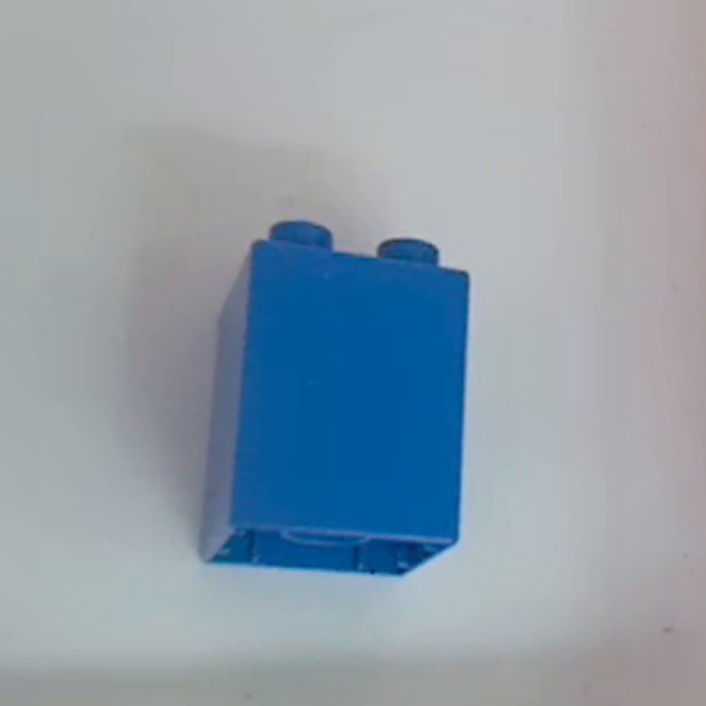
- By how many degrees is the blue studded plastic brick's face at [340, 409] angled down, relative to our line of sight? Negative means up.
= -13
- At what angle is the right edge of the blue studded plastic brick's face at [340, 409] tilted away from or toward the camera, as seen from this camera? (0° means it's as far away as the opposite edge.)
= away from the camera by 11°
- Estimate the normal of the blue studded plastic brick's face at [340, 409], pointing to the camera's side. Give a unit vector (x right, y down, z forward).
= (0.19, -0.26, -0.95)
